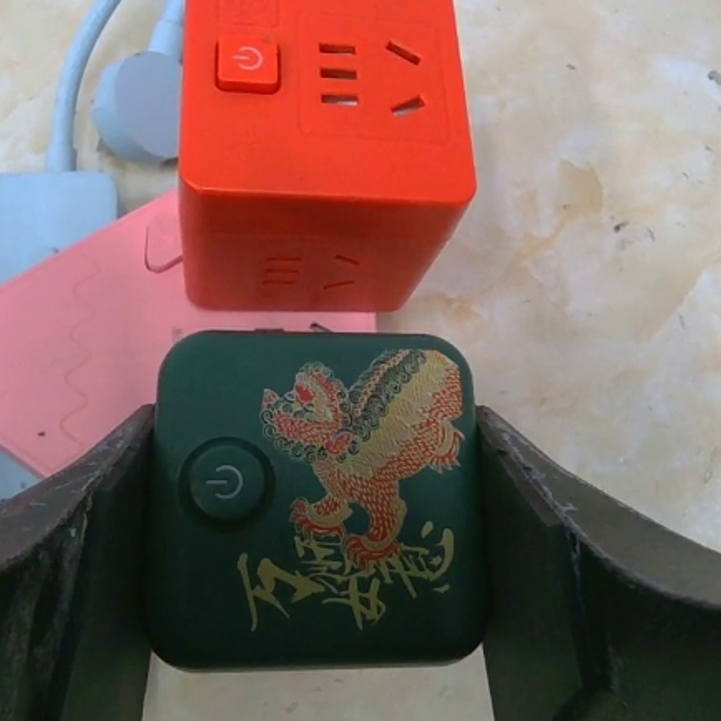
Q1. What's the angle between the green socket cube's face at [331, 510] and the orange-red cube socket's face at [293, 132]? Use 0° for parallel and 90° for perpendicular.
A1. 7 degrees.

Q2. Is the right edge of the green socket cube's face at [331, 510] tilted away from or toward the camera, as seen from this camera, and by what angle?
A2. 4 degrees away.

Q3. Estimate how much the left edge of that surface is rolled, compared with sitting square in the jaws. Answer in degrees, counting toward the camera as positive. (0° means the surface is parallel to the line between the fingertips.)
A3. 4

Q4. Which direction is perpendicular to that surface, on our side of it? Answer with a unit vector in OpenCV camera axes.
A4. [0.10, -0.29, -0.95]

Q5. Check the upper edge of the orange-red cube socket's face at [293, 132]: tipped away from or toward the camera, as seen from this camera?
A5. Away.

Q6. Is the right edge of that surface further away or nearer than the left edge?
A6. Further away.

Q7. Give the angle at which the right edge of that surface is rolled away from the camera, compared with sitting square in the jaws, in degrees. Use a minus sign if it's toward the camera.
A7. 11

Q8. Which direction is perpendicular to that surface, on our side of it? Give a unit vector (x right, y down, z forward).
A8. [0.22, -0.30, -0.93]

